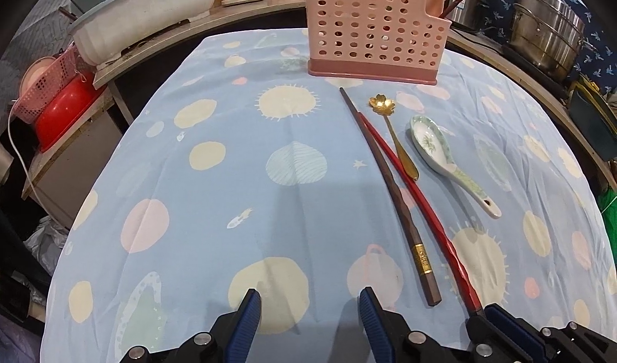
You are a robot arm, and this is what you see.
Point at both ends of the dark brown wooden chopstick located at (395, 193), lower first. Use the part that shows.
(435, 305) and (340, 88)
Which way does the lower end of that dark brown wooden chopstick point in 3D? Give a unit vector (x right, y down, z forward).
x=0.16, y=0.75, z=-0.64
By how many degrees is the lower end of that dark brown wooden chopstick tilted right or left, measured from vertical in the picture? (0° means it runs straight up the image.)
24° right
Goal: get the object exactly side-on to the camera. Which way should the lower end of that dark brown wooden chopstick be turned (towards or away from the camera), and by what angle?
Turn it 41° away from the camera
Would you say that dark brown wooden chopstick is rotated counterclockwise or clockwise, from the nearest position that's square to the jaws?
Counterclockwise
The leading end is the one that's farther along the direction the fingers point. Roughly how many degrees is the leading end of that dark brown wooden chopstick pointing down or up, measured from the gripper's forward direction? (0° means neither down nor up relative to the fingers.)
46° up
